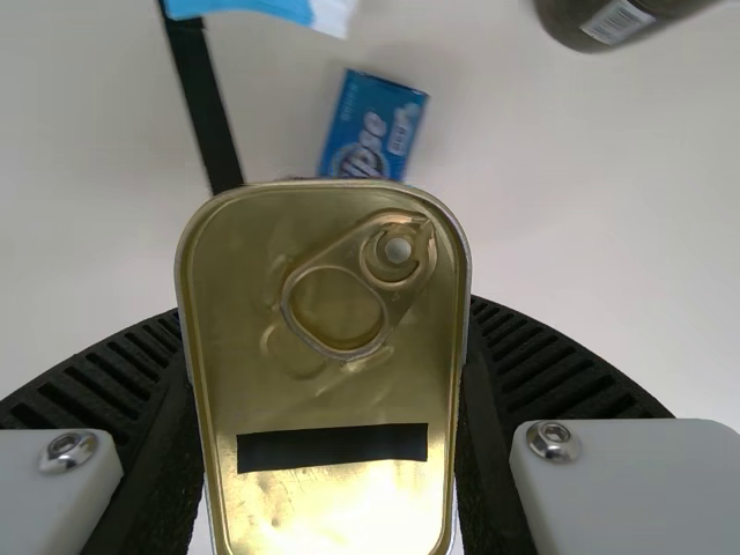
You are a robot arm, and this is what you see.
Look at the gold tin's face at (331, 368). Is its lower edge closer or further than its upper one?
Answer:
further
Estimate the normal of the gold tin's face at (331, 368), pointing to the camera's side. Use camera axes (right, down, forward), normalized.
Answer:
x=0.07, y=0.20, z=-0.98
